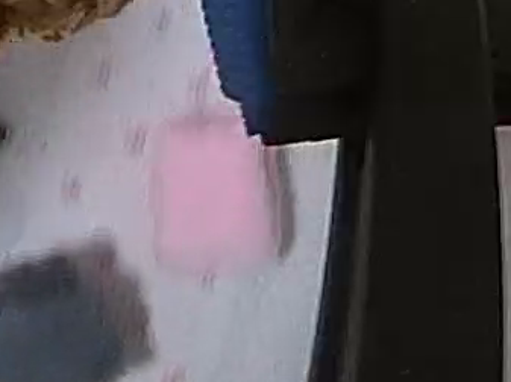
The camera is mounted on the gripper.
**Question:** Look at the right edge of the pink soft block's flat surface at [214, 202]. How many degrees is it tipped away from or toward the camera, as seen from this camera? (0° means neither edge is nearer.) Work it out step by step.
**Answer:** Normal (right, down, forward): x=-0.09, y=0.08, z=-0.99
Result: Toward the camera by 8 degrees

